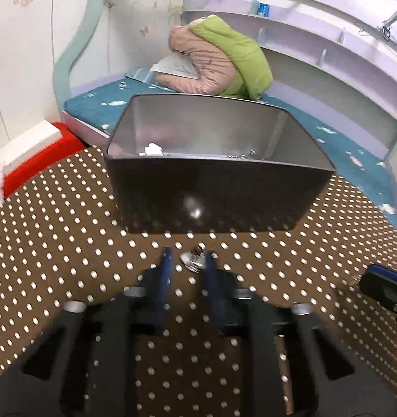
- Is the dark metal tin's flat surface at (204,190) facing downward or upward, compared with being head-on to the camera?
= downward
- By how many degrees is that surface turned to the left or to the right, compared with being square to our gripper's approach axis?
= to the right by 4 degrees
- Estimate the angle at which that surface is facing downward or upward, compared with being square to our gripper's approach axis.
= downward by 37 degrees
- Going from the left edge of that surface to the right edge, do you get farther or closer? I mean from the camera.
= farther
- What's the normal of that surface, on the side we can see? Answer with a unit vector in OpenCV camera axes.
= x=0.09, y=0.79, z=-0.61
